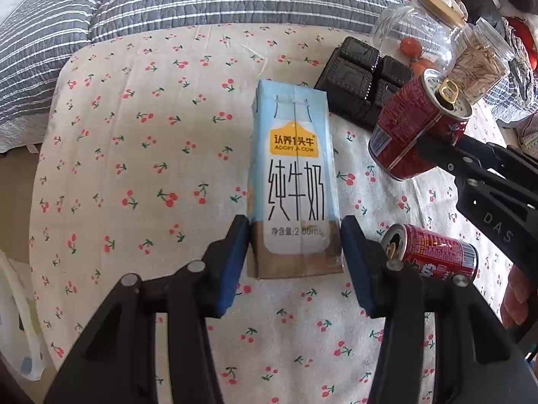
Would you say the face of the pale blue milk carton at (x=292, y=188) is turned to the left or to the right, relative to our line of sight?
Right
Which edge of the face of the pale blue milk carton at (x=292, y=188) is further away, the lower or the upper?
Upper
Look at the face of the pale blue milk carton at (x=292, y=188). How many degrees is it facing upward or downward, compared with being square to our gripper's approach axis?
Up by 37°
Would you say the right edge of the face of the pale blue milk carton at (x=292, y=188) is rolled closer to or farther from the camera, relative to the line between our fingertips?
Farther
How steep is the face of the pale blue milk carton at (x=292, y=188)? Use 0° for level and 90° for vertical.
3°
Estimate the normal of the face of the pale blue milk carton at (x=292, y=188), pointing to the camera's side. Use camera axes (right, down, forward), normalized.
x=0.13, y=-0.21, z=-0.97
